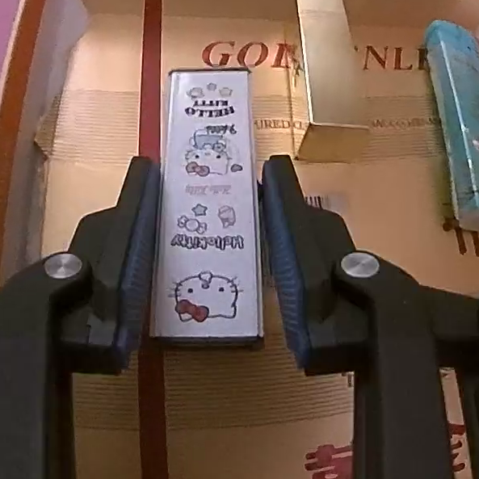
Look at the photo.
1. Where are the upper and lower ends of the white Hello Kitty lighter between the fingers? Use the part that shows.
(211,67) and (207,346)
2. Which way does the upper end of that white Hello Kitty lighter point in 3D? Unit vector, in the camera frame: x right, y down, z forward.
[-0.02, -0.95, 0.33]
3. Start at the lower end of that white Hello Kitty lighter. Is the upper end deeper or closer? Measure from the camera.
Deeper.
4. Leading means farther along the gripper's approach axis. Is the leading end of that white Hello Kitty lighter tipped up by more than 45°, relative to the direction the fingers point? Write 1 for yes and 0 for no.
0
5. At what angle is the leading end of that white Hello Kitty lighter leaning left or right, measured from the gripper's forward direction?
1° right.
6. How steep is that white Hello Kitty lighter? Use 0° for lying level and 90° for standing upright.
1°.
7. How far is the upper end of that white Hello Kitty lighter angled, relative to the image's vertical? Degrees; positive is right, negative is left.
1
